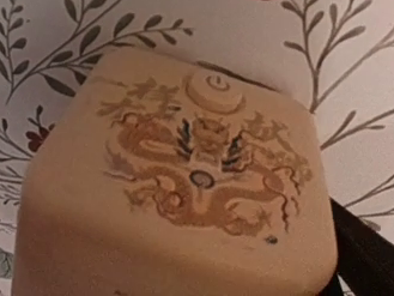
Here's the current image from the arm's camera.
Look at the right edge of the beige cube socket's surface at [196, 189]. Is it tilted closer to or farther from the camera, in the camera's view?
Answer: Farther.
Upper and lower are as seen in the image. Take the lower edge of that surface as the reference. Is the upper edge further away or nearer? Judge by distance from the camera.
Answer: Further away.
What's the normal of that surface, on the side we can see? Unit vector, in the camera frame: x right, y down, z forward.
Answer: (0.34, -0.62, -0.71)
